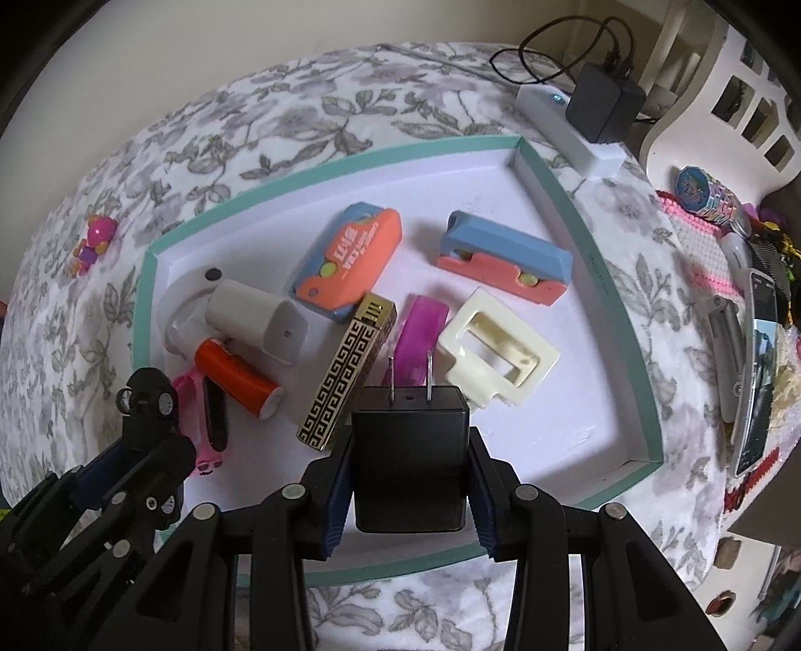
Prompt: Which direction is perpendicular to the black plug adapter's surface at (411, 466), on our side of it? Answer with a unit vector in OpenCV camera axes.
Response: [-0.06, 0.04, -1.00]

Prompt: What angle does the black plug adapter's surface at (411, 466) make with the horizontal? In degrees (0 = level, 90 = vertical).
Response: 21 degrees

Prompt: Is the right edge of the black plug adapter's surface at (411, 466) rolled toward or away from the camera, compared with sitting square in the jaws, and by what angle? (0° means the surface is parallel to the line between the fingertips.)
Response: 3 degrees toward

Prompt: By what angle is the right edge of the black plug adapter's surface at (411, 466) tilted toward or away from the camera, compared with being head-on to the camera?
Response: 2 degrees toward

